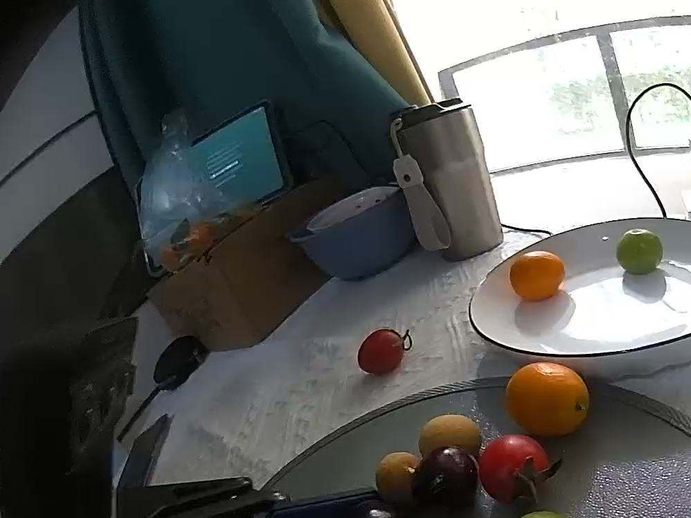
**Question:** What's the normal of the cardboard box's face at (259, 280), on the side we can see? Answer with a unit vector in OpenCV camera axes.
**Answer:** [0.66, -0.11, -0.74]

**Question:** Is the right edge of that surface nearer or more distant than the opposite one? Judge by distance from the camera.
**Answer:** more distant

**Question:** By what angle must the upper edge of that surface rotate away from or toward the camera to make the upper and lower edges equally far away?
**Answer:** turn it 7 deg toward the camera

